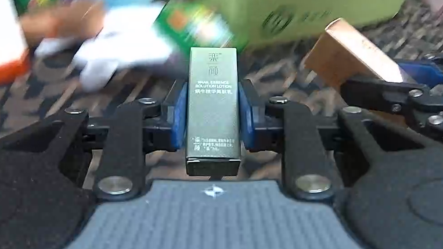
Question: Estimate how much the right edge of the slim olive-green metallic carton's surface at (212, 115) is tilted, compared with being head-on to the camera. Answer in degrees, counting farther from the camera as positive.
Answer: -3

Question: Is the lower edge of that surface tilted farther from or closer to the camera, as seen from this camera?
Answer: Closer to the camera

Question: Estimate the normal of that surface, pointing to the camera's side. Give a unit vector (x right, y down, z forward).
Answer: x=-0.02, y=-0.48, z=-0.88

